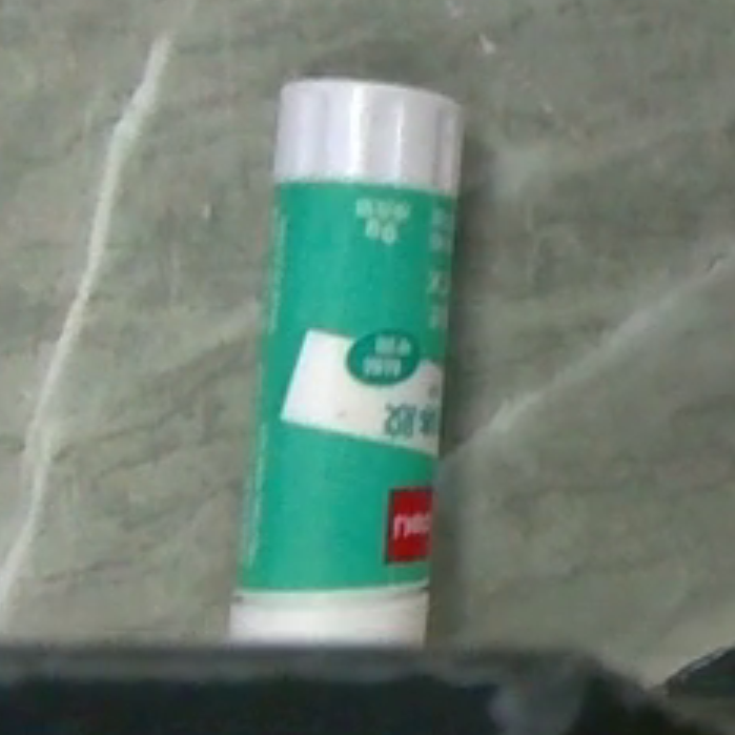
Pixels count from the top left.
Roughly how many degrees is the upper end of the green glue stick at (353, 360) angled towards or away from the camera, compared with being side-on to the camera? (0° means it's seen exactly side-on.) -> Away by 2 deg
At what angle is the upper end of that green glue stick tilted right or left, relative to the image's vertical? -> Right by 5 deg
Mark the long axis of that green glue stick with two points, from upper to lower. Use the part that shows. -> (379, 83) and (326, 648)
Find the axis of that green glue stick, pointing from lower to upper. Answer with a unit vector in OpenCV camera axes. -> (0.06, -1.00, 0.03)
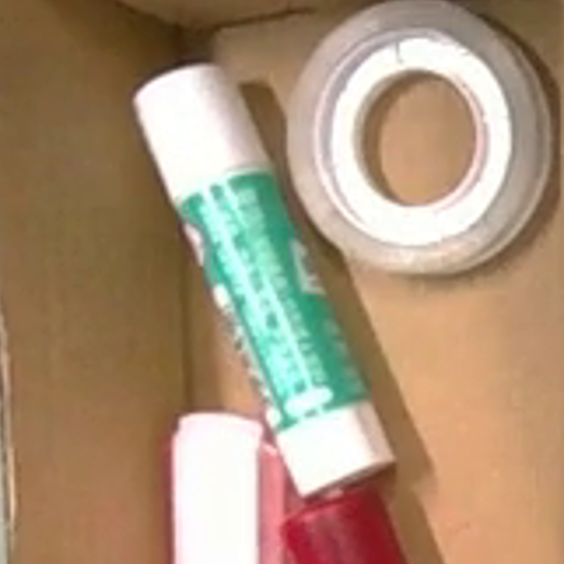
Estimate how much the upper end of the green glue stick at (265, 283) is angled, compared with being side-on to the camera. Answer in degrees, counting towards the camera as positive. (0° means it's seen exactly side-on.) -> -8
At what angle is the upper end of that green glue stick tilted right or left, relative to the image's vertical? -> Left by 23 deg
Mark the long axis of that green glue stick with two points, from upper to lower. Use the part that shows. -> (175, 71) and (349, 483)
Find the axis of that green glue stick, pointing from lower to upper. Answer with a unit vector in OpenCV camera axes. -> (-0.37, -0.92, 0.14)
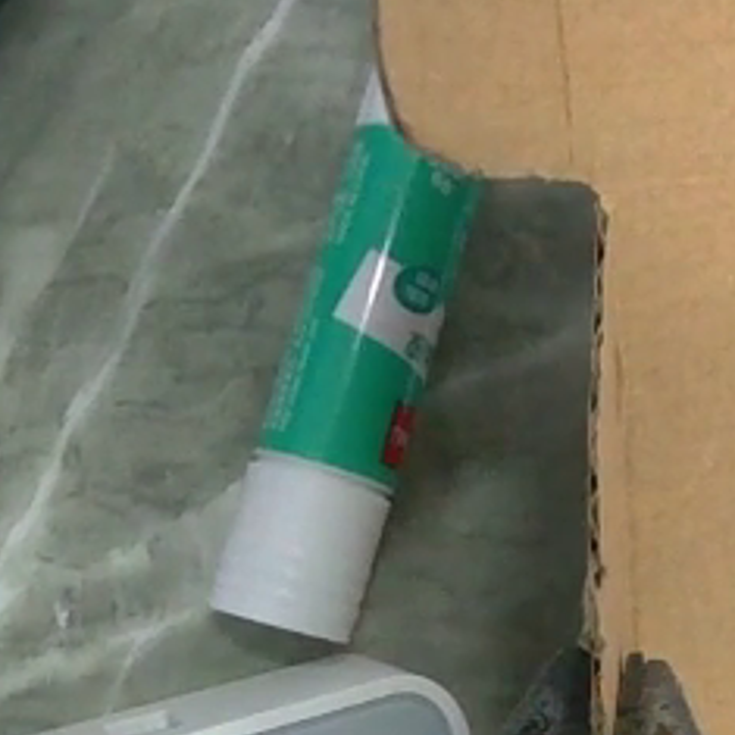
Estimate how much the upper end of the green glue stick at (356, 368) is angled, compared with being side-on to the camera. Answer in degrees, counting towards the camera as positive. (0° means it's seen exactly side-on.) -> -9
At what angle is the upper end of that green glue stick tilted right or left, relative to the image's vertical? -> Right by 17 deg
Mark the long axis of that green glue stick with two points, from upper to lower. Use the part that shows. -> (437, 102) and (277, 631)
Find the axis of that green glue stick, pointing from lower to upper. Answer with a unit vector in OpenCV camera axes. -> (0.29, -0.95, 0.15)
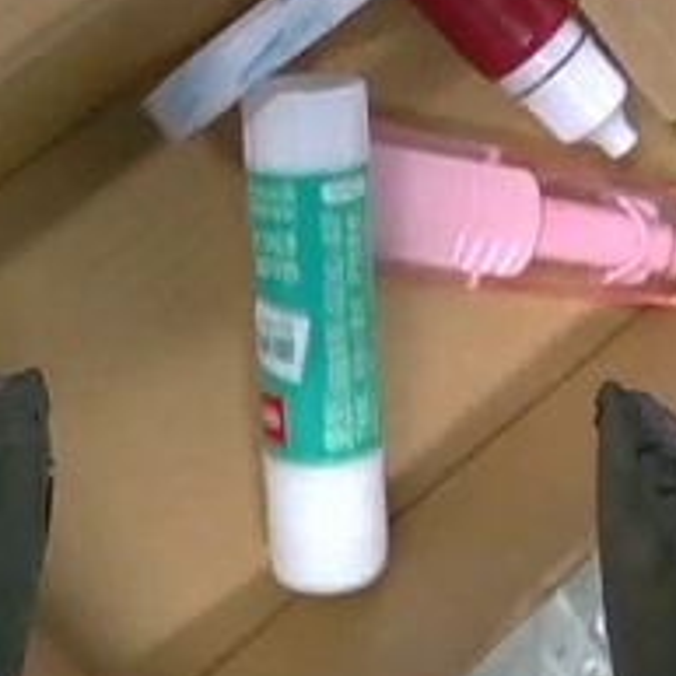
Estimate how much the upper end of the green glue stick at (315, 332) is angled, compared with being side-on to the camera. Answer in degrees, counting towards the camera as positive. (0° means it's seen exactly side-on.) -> 17
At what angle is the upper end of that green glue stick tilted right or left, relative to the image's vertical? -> Left by 3 deg
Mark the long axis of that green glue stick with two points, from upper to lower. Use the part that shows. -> (302, 75) and (328, 594)
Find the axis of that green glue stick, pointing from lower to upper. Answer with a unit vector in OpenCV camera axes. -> (-0.05, -0.96, -0.28)
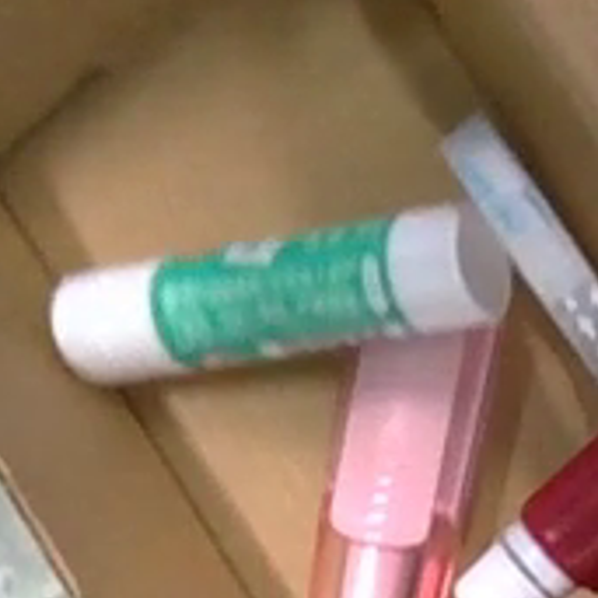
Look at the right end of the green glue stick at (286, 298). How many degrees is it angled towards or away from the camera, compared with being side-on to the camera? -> Towards by 33 deg
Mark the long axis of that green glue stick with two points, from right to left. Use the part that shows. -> (508, 260) and (53, 339)
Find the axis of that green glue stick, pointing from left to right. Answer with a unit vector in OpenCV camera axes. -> (0.83, -0.16, -0.53)
